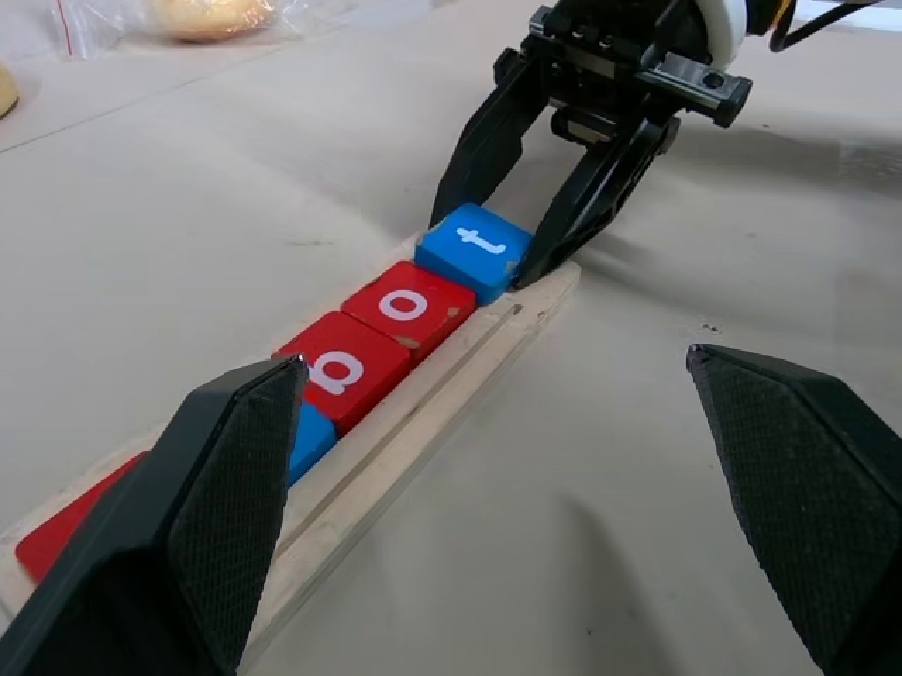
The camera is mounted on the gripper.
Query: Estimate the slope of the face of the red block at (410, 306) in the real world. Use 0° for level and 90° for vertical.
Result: 2°
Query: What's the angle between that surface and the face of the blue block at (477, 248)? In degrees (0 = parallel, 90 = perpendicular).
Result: 8°
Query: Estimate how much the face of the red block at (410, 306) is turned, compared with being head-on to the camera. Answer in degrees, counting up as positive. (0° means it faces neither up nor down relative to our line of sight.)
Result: 49
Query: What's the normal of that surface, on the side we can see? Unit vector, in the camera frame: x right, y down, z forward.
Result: x=0.06, y=-0.72, z=-0.69
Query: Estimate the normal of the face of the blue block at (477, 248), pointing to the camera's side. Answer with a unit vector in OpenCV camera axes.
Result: x=0.09, y=-0.62, z=-0.78
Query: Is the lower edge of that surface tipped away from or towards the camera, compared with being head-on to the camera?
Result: Towards
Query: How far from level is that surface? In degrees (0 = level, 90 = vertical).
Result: 10°
